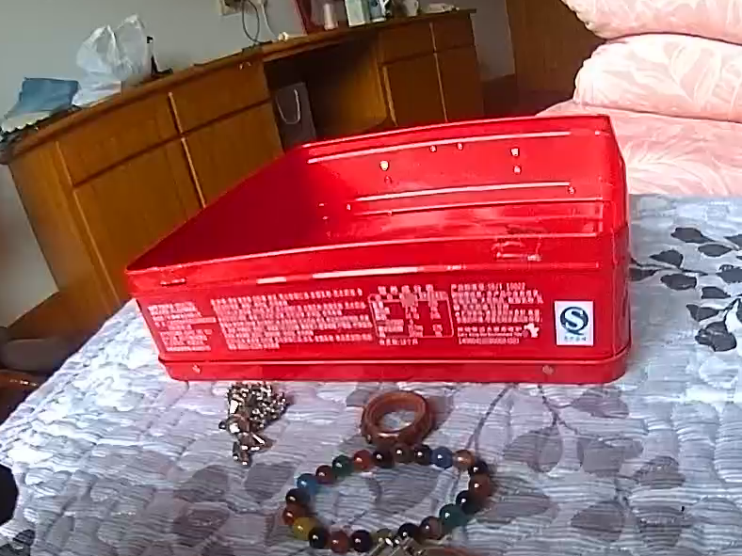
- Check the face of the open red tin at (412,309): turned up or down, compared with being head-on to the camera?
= down
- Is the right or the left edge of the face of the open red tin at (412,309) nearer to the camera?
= right
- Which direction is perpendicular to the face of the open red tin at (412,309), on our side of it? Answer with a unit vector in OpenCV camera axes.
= x=-0.32, y=0.46, z=-0.83
